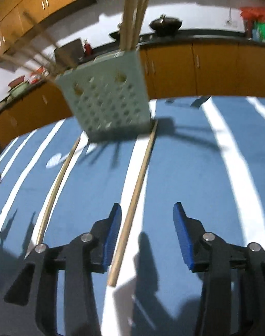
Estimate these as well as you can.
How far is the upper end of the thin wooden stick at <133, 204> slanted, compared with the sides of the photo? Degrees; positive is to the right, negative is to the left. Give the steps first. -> Ends: upper <157, 120>; lower <110, 286>
Result: 16
